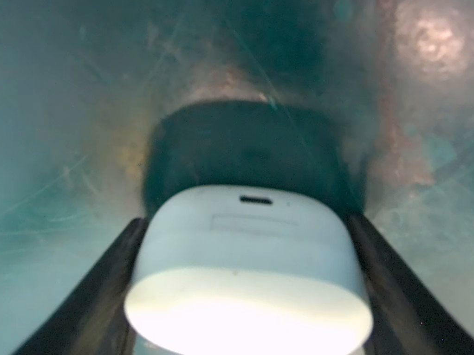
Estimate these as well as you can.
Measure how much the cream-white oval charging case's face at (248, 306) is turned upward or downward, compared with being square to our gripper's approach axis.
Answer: 6° up
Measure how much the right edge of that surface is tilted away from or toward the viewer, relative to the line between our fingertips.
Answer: 2° toward
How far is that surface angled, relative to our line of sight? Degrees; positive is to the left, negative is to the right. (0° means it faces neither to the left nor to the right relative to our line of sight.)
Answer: 2
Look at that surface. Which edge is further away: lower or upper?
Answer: lower
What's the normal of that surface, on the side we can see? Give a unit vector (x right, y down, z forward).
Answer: x=-0.05, y=0.64, z=-0.76
